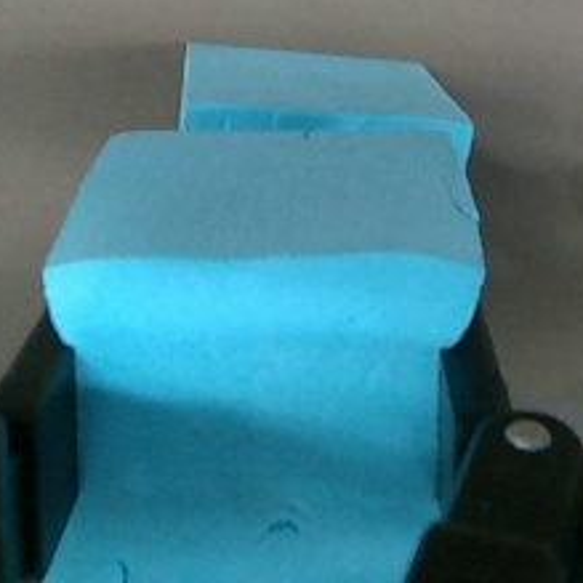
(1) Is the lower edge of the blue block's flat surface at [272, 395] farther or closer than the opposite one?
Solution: farther
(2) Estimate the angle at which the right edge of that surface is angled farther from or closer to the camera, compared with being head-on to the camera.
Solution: closer to the camera by 2°
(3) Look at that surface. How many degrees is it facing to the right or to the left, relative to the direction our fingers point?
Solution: to the right by 1°
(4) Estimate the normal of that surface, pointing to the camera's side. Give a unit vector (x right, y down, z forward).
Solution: x=-0.02, y=0.36, z=-0.93
